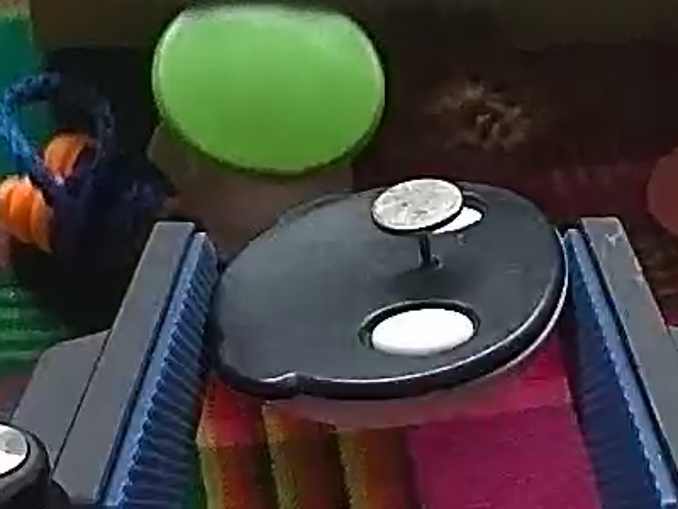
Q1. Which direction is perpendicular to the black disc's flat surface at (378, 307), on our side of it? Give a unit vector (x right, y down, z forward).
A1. (-0.15, -0.69, -0.71)

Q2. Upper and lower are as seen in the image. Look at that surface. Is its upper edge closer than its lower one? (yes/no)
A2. no

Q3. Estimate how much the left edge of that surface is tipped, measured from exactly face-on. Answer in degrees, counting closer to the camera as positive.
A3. -10

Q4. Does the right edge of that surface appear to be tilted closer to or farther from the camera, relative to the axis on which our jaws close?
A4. closer

